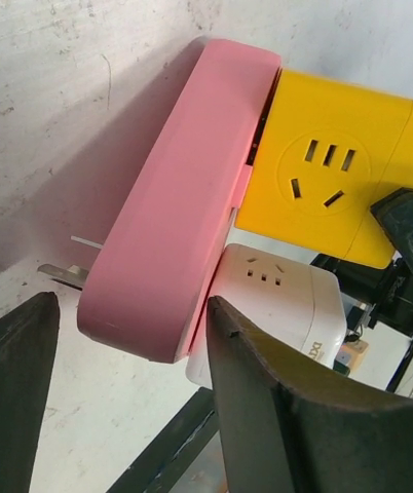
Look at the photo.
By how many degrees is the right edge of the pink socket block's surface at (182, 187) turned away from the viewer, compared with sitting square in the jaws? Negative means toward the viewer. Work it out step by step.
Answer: Normal (right, down, forward): [0.09, -0.48, -0.87]
Line between the fingertips: [0.99, 0.01, 0.12]
Result: -1
